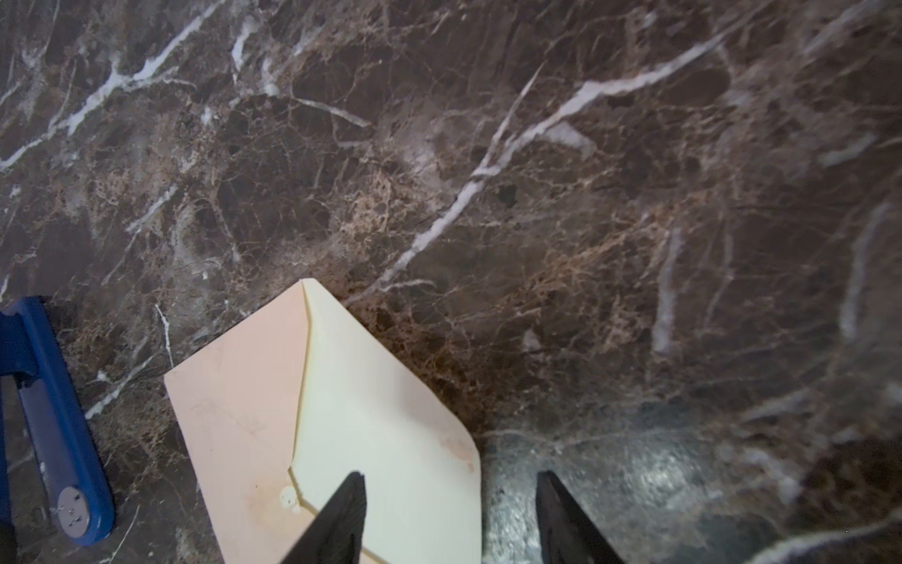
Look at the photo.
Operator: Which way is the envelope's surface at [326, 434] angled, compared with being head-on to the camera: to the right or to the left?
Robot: left
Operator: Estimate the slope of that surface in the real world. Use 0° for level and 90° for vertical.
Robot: 1°
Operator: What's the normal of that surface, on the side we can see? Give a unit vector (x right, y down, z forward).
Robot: x=-0.28, y=0.00, z=-0.96
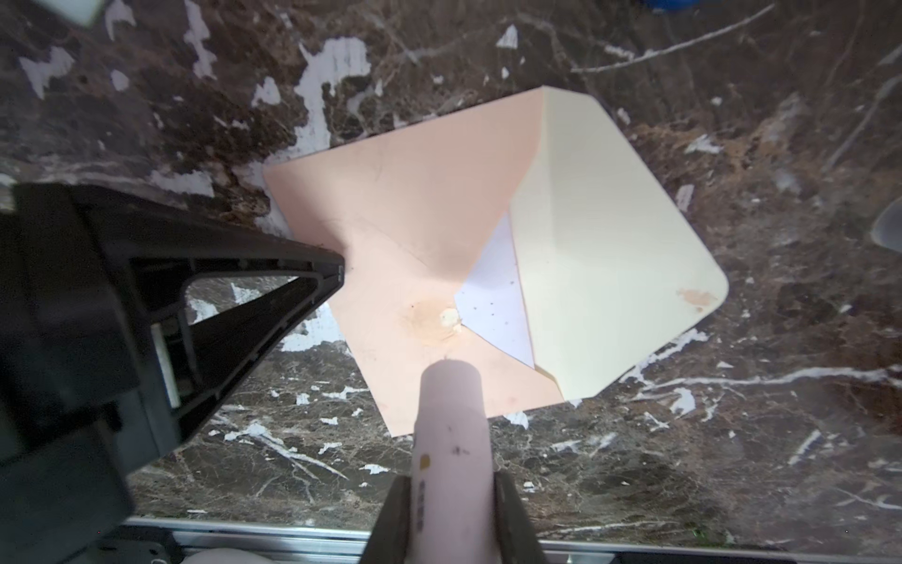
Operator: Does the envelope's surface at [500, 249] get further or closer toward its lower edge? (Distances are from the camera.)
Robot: further
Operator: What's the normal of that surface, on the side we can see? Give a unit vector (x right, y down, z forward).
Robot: x=0.03, y=0.51, z=-0.86
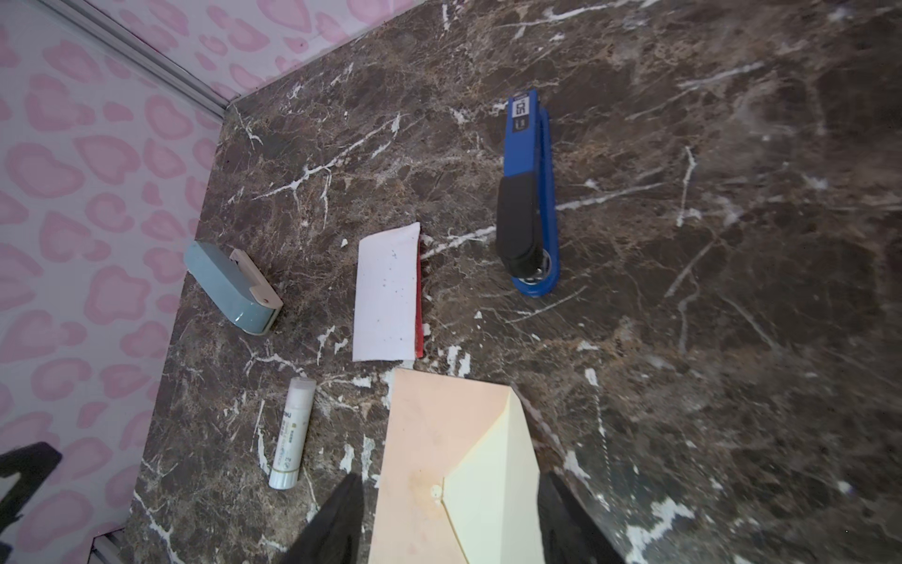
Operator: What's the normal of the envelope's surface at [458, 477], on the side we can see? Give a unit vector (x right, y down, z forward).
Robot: x=-0.46, y=-0.22, z=-0.86
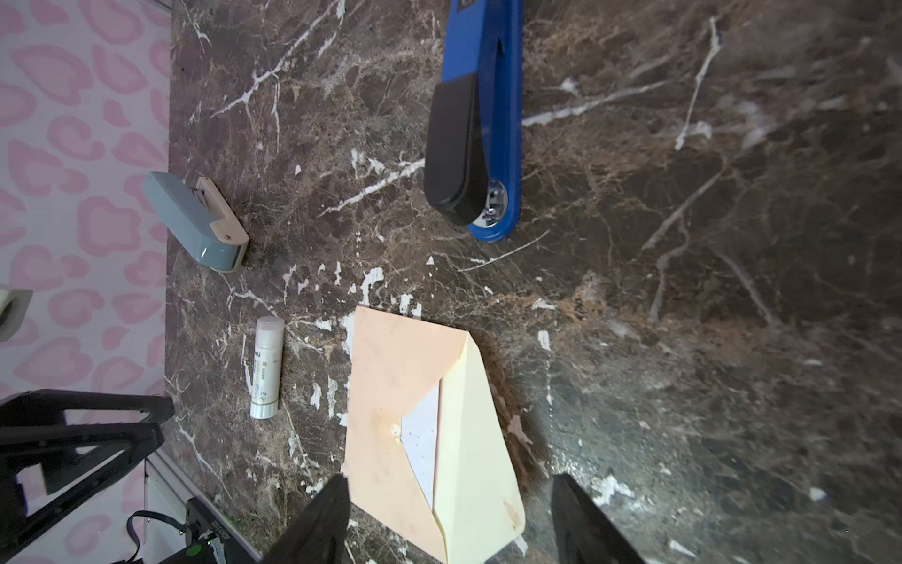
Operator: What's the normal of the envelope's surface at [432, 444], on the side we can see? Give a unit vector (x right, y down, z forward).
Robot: x=-0.52, y=0.01, z=-0.85
